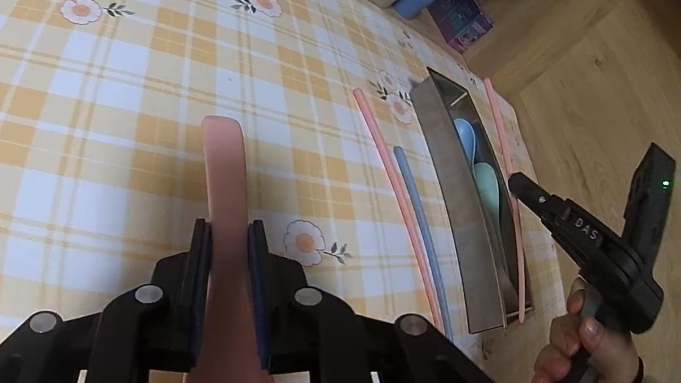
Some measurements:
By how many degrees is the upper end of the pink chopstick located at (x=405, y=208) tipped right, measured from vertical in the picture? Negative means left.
-19
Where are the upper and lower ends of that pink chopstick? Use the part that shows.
(x=356, y=88) and (x=440, y=331)
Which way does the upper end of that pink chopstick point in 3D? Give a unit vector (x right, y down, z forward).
[-0.33, -0.93, 0.17]
